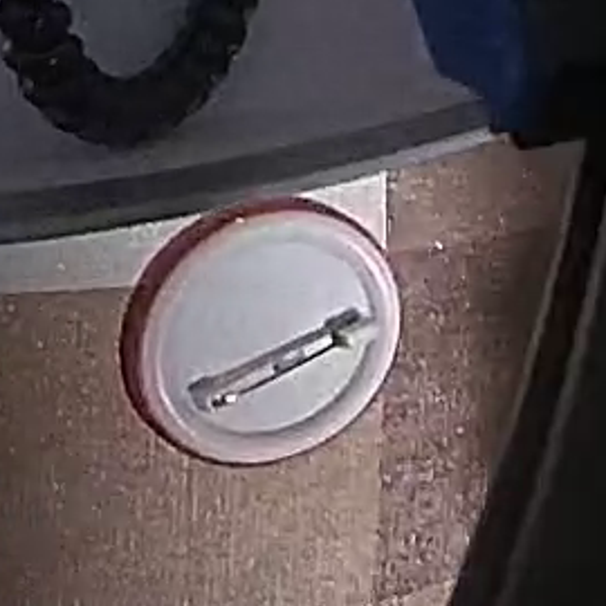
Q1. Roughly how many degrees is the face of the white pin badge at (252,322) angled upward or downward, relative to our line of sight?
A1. downward by 8 degrees

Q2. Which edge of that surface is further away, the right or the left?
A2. the right edge

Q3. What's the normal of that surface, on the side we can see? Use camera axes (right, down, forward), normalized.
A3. [0.50, 0.11, -0.86]

